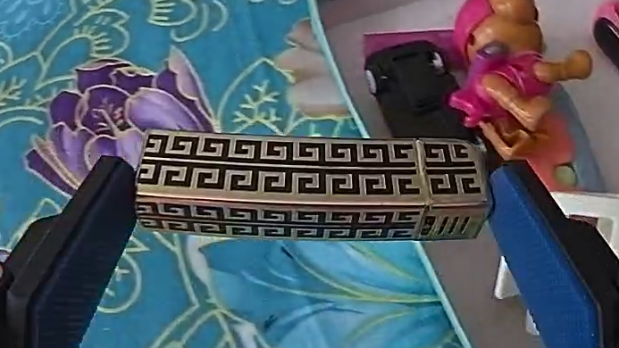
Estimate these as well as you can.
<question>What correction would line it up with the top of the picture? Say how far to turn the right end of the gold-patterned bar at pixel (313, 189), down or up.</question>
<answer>Turn it up by 1 deg.</answer>
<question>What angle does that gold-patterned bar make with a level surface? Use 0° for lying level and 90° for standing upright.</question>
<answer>5 deg.</answer>
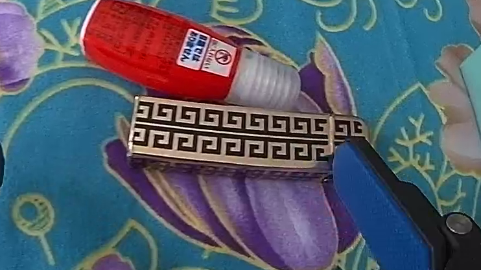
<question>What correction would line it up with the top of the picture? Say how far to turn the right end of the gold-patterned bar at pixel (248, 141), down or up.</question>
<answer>Turn it up by 5 deg.</answer>
